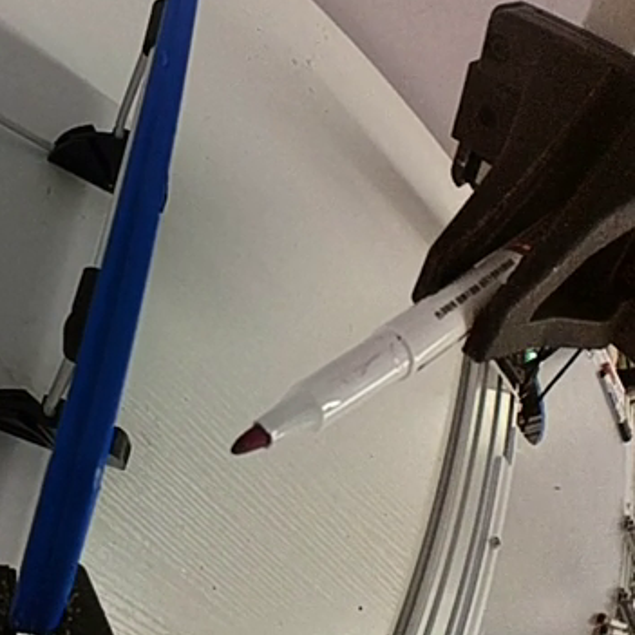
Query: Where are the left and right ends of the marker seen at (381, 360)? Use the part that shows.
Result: (233, 453) and (522, 255)
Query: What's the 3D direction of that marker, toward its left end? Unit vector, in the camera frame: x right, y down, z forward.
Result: x=-0.71, y=0.39, z=-0.59
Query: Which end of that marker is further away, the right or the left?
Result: Right
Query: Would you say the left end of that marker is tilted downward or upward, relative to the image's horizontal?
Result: Down
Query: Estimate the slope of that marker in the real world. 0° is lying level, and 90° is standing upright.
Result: 17°
